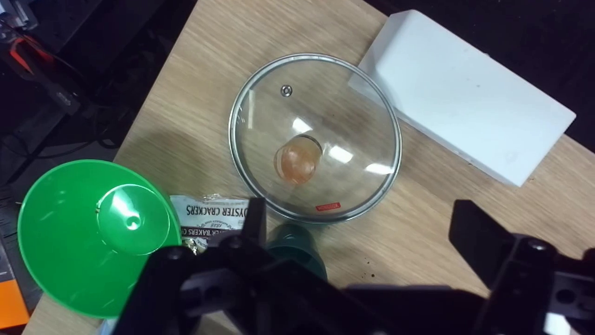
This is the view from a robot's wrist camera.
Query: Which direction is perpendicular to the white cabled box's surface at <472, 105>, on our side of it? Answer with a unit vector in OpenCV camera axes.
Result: x=-0.04, y=0.16, z=-0.99
